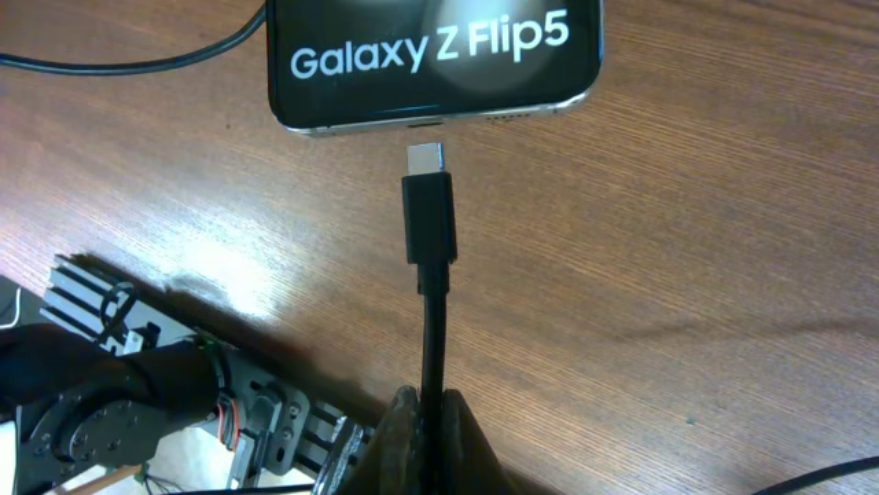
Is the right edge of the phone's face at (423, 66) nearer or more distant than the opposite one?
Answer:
nearer
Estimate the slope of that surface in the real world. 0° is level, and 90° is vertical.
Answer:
7°
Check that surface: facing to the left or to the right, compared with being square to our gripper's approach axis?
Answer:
left
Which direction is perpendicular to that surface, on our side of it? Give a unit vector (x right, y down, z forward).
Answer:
x=-0.19, y=0.05, z=-0.98
